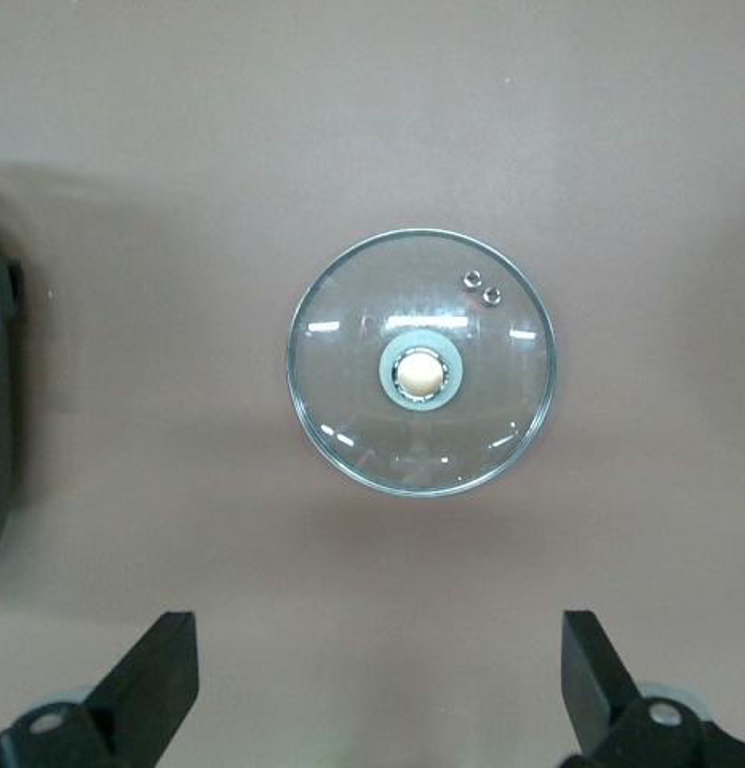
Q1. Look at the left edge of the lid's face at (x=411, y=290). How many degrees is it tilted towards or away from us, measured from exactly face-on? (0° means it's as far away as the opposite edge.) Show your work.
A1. Normal (right, down, forward): x=-0.09, y=0.15, z=-0.98
Result: Away by 2°.

